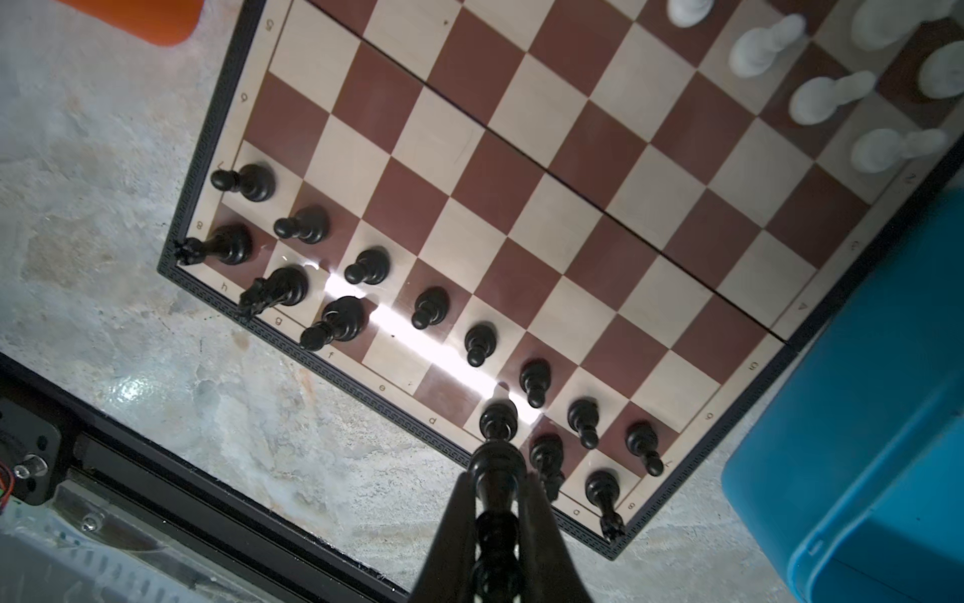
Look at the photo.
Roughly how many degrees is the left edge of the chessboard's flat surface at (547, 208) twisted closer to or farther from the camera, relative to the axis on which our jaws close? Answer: farther from the camera by 5°
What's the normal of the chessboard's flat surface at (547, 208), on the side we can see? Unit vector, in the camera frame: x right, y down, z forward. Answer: [-0.11, 0.25, -0.96]
